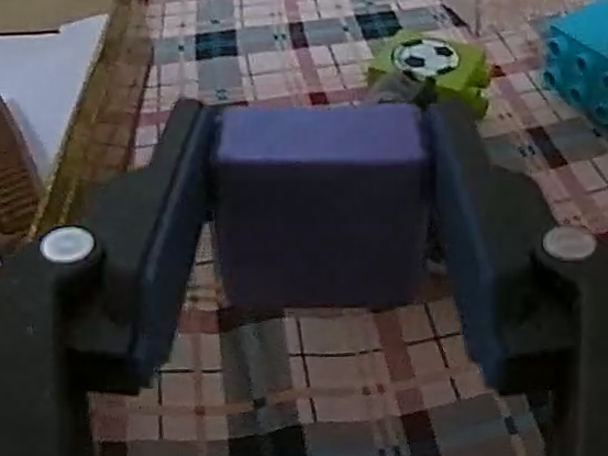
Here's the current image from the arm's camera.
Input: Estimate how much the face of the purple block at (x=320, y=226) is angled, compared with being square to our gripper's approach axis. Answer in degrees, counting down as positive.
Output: 7
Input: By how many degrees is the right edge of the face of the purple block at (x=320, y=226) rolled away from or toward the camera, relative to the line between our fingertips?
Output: toward by 3 deg
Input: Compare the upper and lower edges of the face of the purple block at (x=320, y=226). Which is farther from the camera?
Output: lower
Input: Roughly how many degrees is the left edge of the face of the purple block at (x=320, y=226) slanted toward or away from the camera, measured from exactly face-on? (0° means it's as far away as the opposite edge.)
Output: away by 3 deg
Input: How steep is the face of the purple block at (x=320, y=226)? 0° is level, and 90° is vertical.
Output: 88 deg
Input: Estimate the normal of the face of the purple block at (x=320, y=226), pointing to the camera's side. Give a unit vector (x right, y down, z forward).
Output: [-0.05, 0.73, -0.68]
